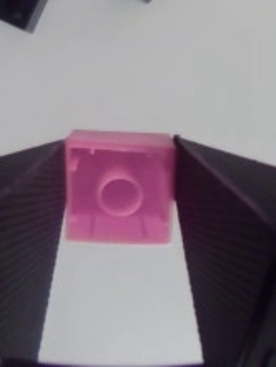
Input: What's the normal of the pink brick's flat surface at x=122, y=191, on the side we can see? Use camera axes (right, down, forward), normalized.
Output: x=0.02, y=0.40, z=-0.91
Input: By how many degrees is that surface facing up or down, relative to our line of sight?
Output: Down by 25°
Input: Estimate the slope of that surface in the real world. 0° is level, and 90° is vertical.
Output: 7°
